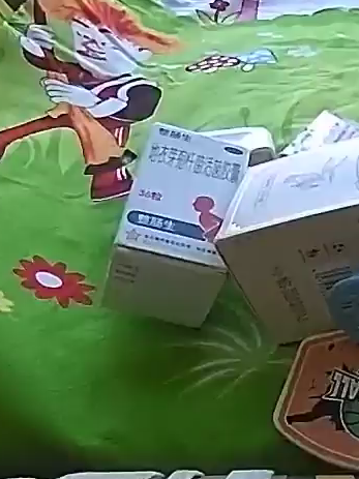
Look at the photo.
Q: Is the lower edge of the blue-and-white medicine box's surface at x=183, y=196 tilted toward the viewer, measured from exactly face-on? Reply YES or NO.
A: YES
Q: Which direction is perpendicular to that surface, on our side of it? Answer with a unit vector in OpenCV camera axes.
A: x=0.21, y=-0.62, z=-0.76
